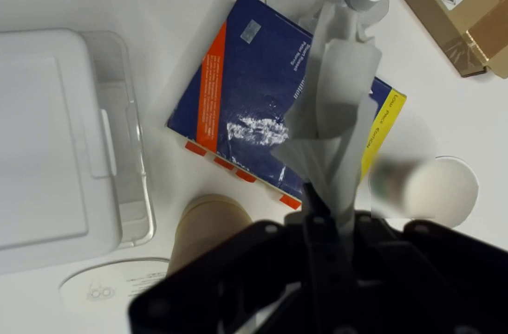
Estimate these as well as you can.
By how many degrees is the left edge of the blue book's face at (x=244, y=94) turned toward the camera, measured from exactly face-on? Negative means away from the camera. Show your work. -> Normal (right, down, forward): [0.15, 0.04, -0.99]
Result: 7
